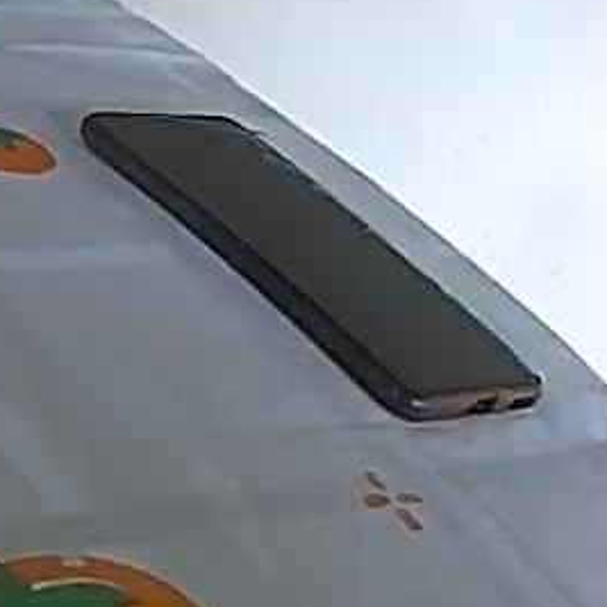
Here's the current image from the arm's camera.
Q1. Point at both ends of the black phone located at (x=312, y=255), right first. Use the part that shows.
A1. (x=515, y=427) and (x=96, y=99)

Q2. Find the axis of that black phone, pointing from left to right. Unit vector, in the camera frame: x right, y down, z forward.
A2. x=0.68, y=0.55, z=-0.49

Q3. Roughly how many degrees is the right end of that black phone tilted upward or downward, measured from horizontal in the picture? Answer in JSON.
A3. {"direction": "down", "degrees": 38}

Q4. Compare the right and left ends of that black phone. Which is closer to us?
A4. right

